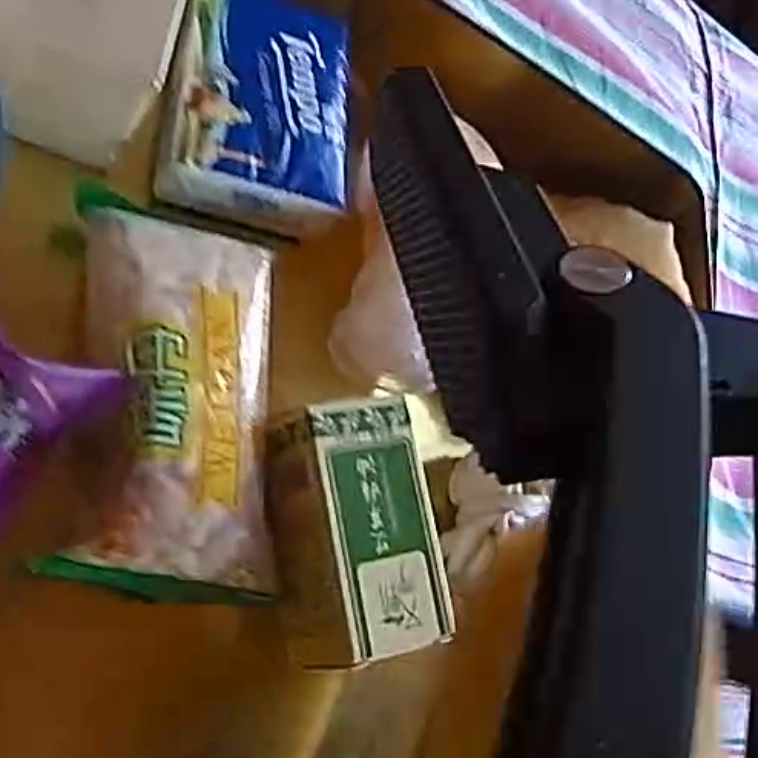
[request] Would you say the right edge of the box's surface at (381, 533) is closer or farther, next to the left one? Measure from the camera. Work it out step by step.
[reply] Normal (right, down, forward): x=0.55, y=-0.27, z=-0.79
Result: Farther
